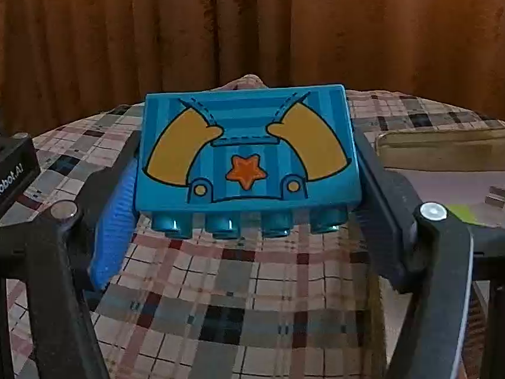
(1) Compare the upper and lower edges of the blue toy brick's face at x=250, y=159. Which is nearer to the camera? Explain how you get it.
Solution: Normal (right, down, forward): [-0.04, -0.25, -0.97]
Result: Lower.
